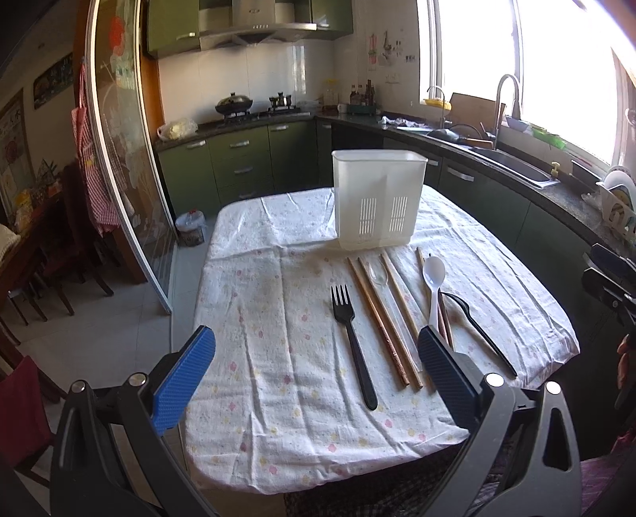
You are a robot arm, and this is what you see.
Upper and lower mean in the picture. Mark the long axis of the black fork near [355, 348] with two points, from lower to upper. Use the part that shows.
[374, 409] and [336, 286]
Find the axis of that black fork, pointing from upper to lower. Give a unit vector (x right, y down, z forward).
[0.17, 0.62, -0.76]
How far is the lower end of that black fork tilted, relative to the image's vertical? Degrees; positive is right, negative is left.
17
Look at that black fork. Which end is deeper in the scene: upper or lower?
Upper
